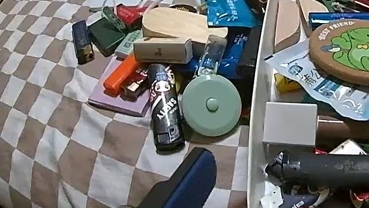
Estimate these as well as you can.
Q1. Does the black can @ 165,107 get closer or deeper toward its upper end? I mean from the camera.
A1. deeper

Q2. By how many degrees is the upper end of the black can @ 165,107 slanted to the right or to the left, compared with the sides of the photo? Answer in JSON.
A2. {"direction": "left", "degrees": 7}

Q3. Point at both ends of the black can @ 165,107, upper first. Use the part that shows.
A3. 160,63 and 172,152

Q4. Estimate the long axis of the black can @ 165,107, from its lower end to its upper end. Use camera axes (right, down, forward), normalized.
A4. (-0.14, -0.84, 0.53)

